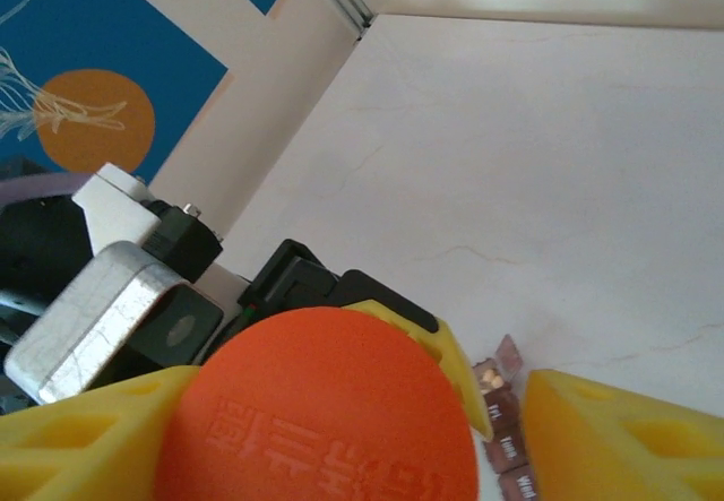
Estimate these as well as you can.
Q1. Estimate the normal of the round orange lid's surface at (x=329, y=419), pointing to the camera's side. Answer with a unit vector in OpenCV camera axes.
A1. (-0.09, -0.45, -0.89)

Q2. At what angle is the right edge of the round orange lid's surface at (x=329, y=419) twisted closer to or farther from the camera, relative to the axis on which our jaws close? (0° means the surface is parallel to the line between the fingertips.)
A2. Closer to the camera by 5 degrees

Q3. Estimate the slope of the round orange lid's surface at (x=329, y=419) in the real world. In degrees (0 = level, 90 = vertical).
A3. 30 degrees

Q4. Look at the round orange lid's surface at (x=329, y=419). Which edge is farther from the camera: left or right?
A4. The left edge

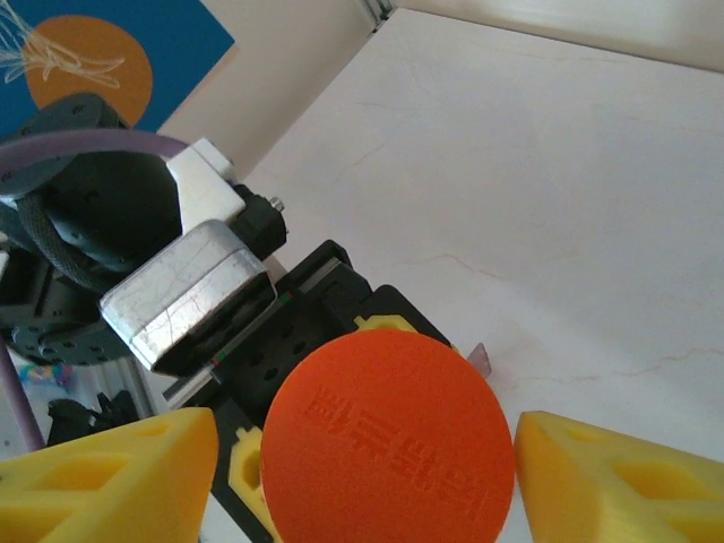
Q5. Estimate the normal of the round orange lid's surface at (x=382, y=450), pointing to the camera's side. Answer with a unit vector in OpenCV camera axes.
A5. (0.07, -0.40, -0.91)

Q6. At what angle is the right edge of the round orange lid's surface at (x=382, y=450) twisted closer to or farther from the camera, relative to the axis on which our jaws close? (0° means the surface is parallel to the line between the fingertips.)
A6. Farther from the camera by 4 degrees

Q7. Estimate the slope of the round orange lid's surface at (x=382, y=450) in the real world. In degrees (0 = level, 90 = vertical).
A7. 34 degrees

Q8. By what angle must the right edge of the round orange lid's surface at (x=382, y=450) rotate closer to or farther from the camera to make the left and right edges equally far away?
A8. Turn it closer to the camera by 7 degrees

